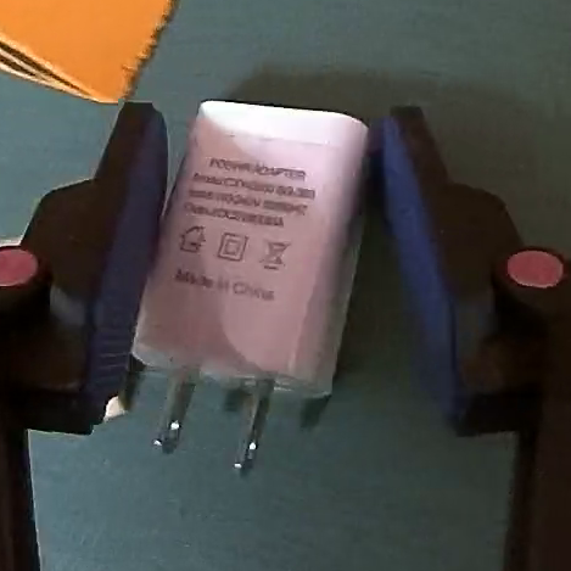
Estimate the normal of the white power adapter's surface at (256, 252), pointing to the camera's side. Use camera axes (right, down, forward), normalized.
x=-0.14, y=-0.13, z=-0.98
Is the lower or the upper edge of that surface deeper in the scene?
upper
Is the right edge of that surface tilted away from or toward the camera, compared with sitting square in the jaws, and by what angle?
toward by 10°
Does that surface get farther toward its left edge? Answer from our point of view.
yes
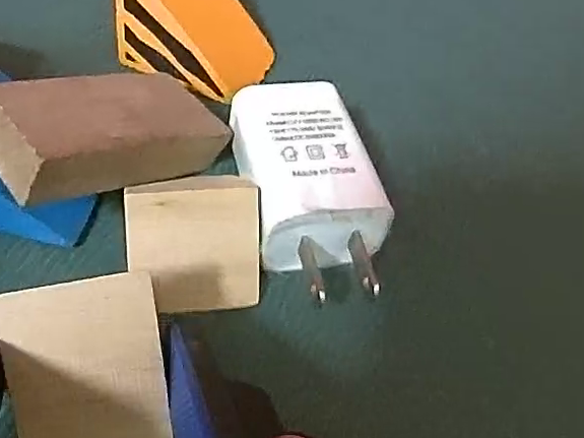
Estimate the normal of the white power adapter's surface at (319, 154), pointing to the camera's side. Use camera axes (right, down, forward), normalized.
x=0.18, y=-0.60, z=-0.78
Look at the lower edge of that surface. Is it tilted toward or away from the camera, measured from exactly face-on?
toward
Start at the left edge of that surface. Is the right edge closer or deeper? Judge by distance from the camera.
deeper
